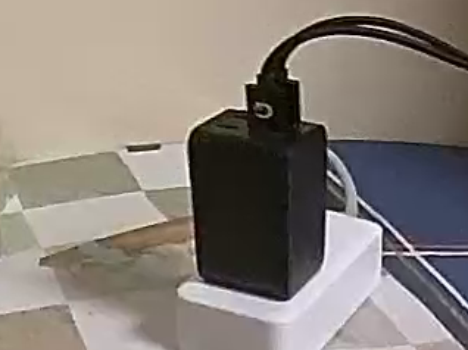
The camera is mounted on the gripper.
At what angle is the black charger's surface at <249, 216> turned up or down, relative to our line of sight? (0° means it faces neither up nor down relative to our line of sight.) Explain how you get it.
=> Normal (right, down, forward): [-0.35, 0.35, -0.87]
Result: 24 deg down
